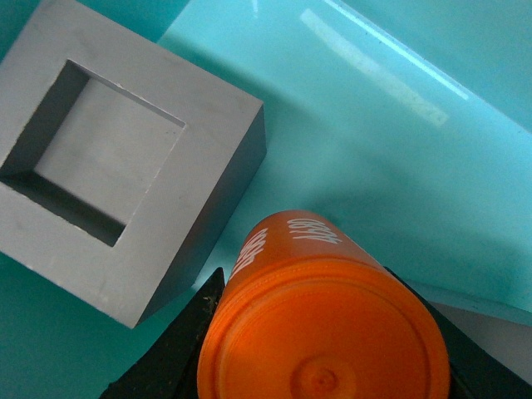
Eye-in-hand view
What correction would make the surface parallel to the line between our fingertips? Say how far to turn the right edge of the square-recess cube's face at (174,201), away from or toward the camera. Turn it away from the camera by 1 degree
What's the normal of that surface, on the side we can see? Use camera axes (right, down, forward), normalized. x=-0.01, y=-0.10, z=-0.99
